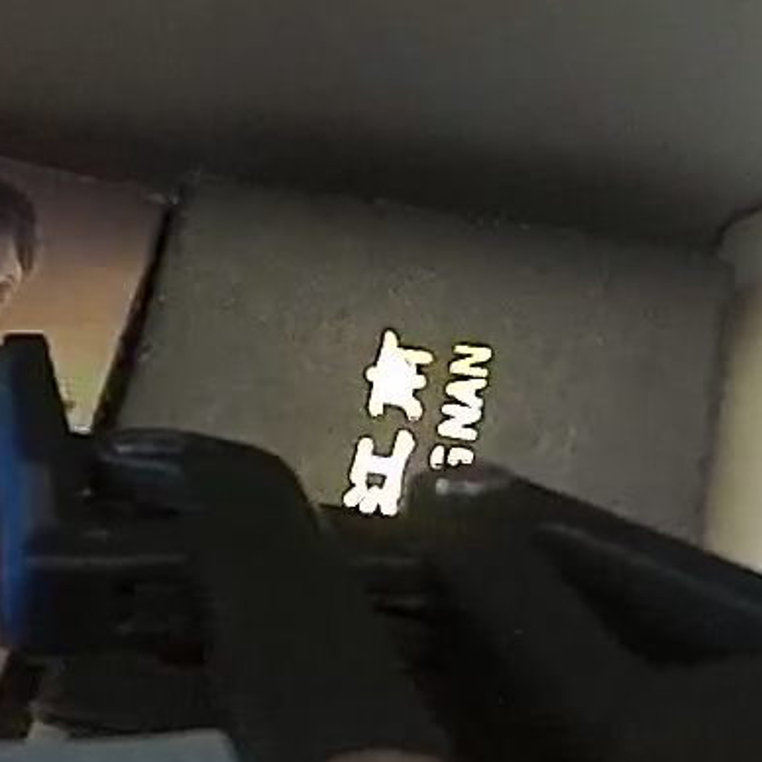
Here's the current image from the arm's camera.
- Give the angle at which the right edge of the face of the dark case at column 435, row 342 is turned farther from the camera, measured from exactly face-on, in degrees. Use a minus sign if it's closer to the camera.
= 4
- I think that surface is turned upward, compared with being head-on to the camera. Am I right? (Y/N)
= Y
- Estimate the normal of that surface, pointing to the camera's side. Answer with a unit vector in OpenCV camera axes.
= (0.03, -0.33, -0.94)
